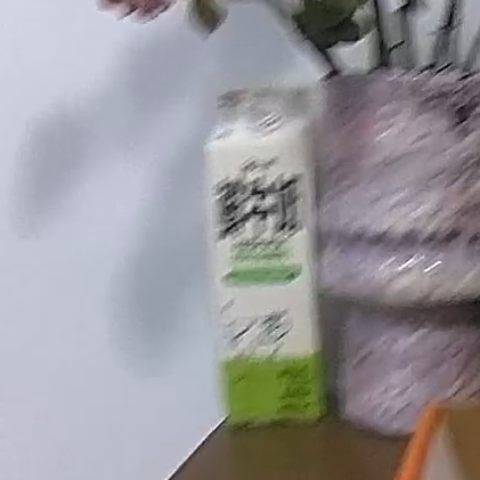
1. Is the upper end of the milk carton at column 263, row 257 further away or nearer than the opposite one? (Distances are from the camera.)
Nearer.
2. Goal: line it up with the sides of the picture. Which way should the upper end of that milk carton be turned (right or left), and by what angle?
Turn it 2° right.
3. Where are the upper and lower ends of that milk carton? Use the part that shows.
column 262, row 90 and column 274, row 424
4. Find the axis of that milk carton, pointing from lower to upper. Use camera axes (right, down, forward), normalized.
(-0.05, -0.99, -0.13)
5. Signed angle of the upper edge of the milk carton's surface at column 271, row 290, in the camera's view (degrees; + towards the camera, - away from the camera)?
12
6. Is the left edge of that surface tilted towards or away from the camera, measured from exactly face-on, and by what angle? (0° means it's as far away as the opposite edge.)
6° away.
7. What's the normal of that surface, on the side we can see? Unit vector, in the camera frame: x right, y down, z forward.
(-0.14, 0.15, -0.98)
